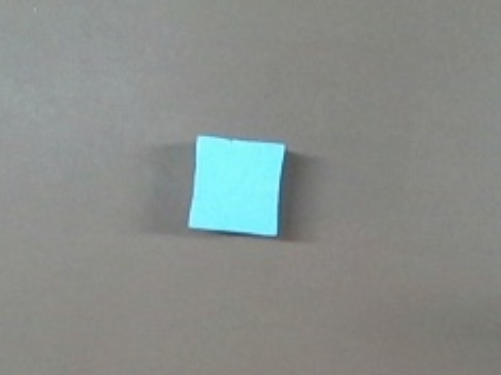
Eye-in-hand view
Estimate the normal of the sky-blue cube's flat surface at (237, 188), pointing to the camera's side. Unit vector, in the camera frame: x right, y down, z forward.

[0.01, -0.01, -1.00]

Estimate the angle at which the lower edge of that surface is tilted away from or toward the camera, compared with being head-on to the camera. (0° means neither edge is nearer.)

0 degrees

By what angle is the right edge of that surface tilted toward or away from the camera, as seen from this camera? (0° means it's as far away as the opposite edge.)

0 degrees

